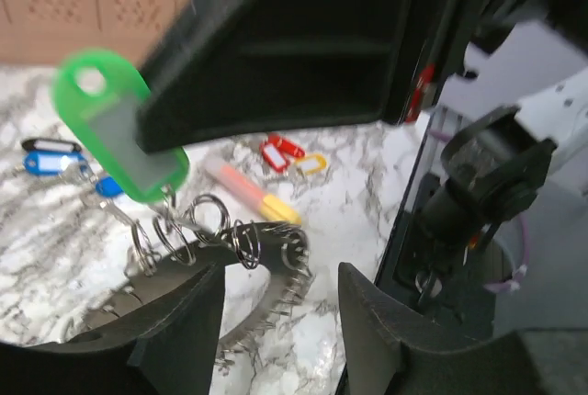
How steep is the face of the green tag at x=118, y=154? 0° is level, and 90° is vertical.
77 degrees
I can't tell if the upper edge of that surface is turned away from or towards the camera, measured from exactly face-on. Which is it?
Towards
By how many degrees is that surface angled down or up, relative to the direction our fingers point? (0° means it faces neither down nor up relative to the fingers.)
Up by 1 degree
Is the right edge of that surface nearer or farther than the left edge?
Farther
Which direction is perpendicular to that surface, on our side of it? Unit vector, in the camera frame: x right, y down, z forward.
x=0.64, y=0.53, z=-0.55
